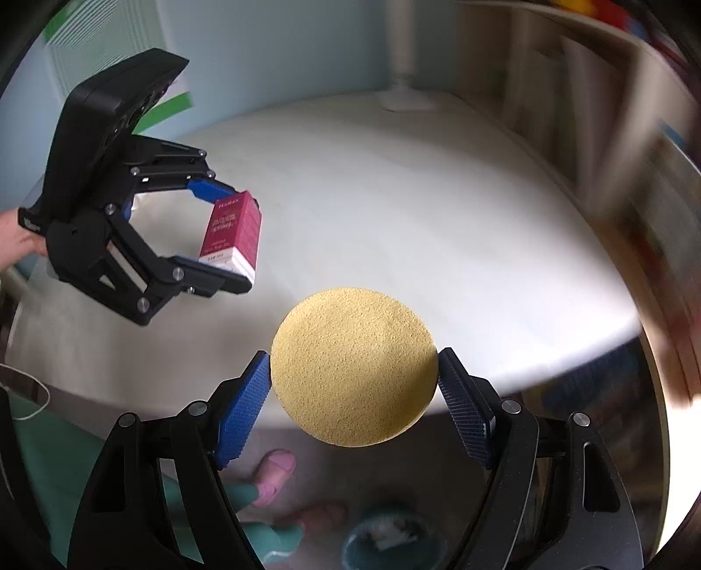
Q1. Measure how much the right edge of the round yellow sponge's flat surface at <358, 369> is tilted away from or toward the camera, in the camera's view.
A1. toward by 1°

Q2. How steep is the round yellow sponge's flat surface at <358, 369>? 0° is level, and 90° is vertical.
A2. 4°

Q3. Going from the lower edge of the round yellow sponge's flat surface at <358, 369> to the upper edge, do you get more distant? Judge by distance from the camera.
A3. yes

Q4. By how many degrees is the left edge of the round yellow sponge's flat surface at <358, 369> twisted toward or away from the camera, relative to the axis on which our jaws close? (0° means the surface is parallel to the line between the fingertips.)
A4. away by 2°

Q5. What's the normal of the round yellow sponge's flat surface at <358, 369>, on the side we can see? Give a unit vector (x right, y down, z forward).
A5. x=-0.04, y=-0.51, z=-0.86

